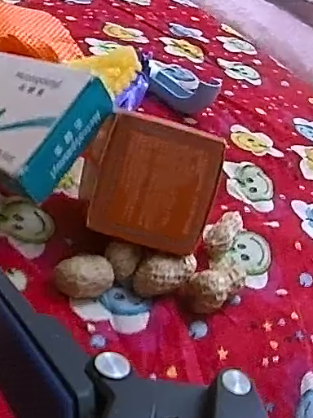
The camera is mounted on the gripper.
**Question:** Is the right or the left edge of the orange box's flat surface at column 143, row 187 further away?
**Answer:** Right.

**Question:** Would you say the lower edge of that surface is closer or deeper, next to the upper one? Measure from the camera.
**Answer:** Deeper.

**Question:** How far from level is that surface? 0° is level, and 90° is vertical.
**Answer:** 64 degrees.

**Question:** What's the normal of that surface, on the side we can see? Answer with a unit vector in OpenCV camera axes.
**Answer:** [0.22, 0.25, -0.94]

